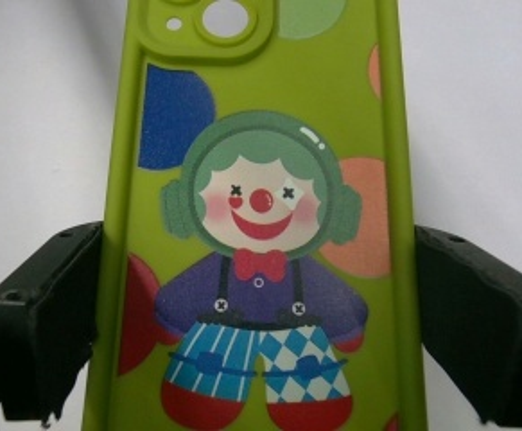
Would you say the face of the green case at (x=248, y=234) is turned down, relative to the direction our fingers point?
no

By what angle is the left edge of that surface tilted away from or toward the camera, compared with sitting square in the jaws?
2° away from the camera

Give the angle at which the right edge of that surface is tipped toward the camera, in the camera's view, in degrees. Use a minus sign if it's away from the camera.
-3

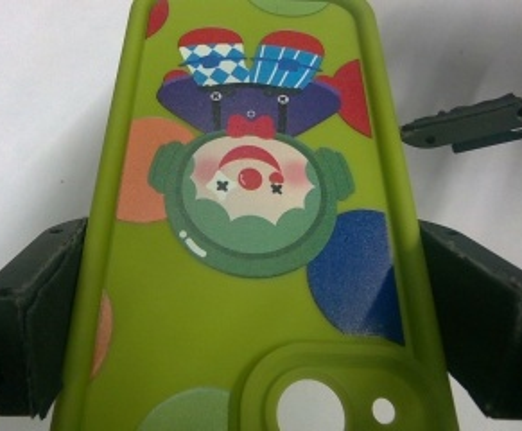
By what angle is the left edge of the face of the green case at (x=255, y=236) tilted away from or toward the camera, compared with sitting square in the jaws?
0°

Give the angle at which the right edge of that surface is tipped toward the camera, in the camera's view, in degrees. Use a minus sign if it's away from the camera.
-6

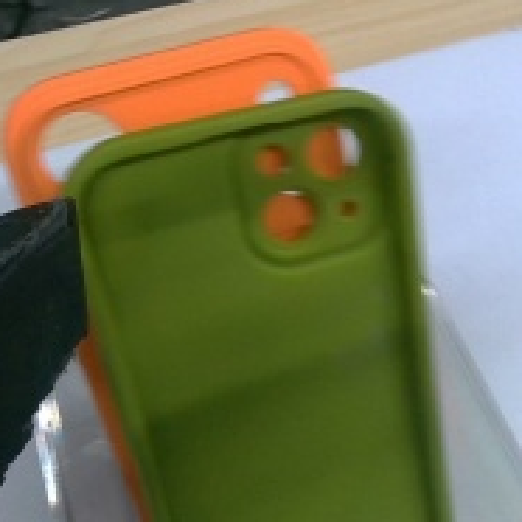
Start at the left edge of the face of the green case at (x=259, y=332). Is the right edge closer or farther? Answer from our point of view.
farther

